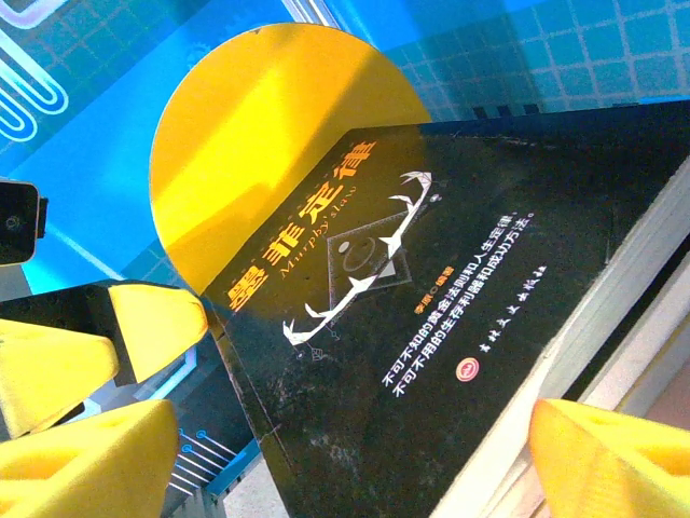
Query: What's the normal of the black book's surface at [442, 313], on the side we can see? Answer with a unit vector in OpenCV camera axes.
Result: [-0.65, -0.59, -0.48]
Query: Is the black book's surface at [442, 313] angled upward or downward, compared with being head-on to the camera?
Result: Upward
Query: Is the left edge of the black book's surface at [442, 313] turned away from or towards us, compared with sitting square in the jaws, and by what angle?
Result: Away from us by 39°
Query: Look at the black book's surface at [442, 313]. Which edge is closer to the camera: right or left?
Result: The right edge
